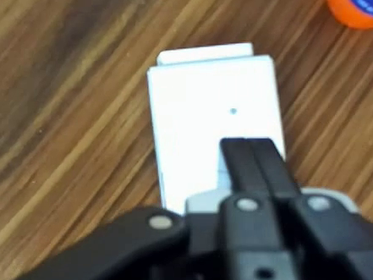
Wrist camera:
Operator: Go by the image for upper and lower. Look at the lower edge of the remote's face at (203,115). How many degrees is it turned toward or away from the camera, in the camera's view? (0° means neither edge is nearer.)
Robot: 6 degrees toward
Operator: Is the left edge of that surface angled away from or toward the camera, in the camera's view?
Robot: toward
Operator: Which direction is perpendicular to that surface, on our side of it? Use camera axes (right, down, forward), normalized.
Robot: x=0.13, y=-0.07, z=-0.99
